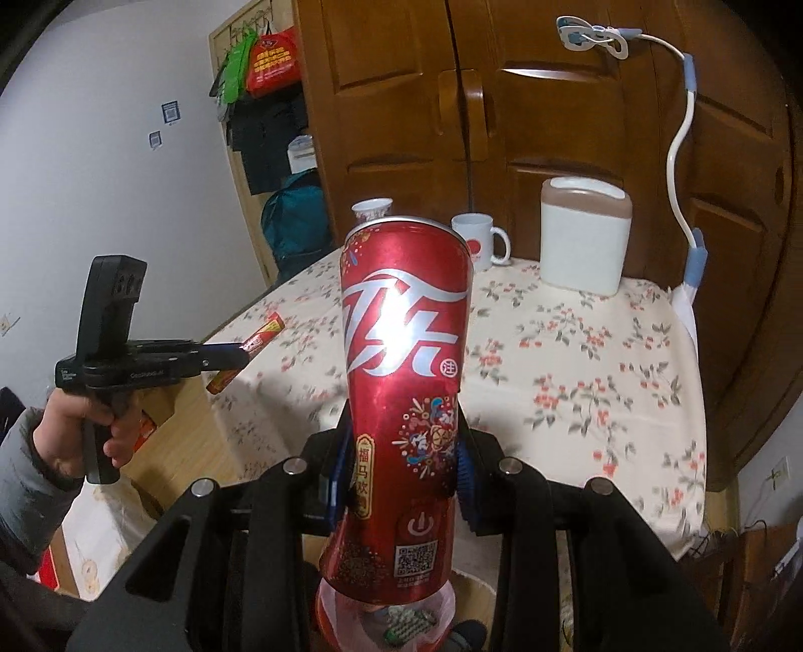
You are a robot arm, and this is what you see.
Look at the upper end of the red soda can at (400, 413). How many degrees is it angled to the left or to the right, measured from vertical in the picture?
2 deg to the right.
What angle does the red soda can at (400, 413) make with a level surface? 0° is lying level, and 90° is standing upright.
40 deg.
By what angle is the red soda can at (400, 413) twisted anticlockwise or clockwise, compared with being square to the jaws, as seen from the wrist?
2 deg clockwise.
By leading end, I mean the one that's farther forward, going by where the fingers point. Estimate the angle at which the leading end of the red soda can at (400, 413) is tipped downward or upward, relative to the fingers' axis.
63 deg upward.
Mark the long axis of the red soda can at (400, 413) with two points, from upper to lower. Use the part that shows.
(405, 216) and (394, 606)
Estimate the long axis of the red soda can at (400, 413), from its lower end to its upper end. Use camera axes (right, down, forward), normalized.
x=0.02, y=-0.97, z=0.24
